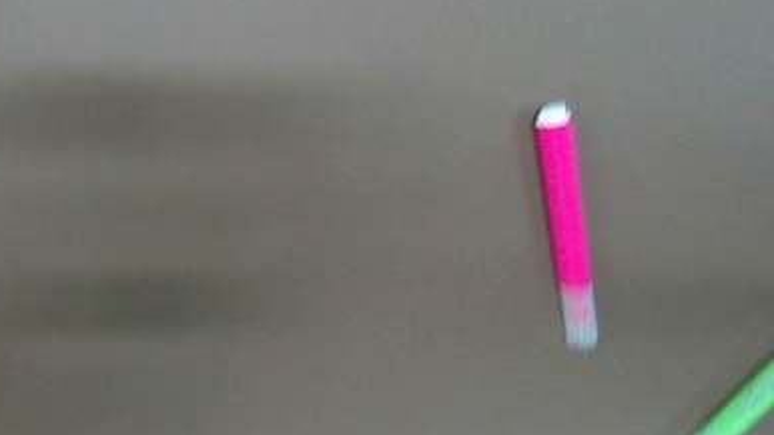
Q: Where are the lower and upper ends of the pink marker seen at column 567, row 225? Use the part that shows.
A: column 583, row 348 and column 551, row 102
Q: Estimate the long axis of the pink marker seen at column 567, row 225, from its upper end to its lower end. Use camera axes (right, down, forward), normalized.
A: (0.20, 0.90, 0.39)
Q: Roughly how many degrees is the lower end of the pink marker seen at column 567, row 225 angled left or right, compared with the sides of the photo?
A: Right by 7°
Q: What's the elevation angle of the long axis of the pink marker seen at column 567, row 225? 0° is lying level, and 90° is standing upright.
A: 0°
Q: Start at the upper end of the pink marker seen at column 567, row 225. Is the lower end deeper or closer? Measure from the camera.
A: Deeper
